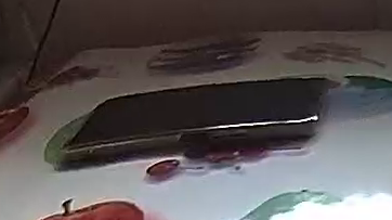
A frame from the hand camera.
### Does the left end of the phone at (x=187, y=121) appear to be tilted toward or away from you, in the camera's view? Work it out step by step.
Ends: left (x=48, y=146); right (x=329, y=108)
Axis, right to left (right, down, forward): (-0.97, 0.07, 0.25)
Result: away

